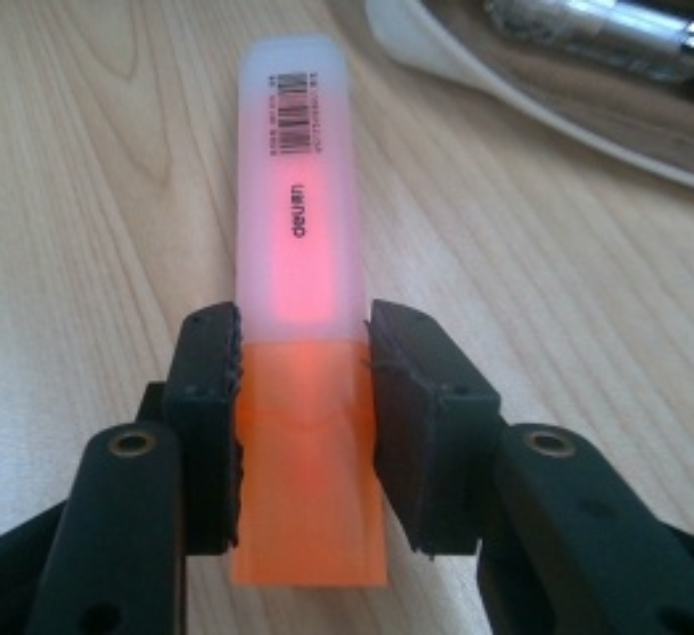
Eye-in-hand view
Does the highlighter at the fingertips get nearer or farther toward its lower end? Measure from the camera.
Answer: nearer
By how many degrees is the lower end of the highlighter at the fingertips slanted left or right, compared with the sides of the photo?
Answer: 4 deg right
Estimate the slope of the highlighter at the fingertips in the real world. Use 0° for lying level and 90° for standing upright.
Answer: 3 deg
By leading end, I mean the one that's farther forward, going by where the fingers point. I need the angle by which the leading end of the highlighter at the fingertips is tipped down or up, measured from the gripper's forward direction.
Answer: 45 deg up
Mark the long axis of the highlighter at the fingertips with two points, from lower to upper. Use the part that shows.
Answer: (320,586) and (284,38)
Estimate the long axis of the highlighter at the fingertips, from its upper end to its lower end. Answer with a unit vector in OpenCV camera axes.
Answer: [0.09, 0.89, -0.45]
